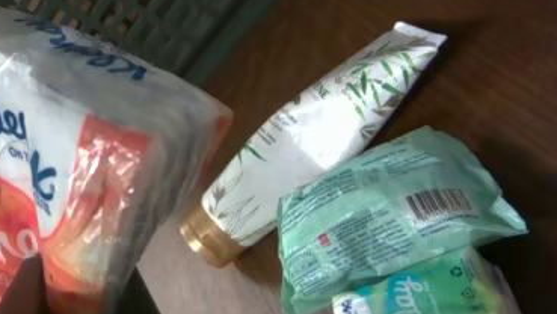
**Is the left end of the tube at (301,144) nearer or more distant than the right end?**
More distant.

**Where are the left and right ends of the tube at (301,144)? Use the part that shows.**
(191,247) and (427,25)

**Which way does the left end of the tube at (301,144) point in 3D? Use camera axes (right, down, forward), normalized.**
(-0.69, 0.70, 0.17)

